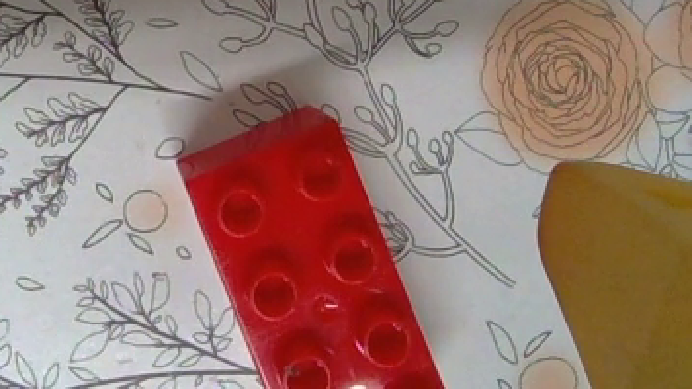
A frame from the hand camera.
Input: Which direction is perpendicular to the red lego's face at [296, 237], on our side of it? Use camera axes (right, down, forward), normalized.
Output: x=0.32, y=0.21, z=-0.92
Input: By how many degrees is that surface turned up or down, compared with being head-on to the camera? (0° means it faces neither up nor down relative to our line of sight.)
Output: 16 deg down
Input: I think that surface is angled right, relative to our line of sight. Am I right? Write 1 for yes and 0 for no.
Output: 1
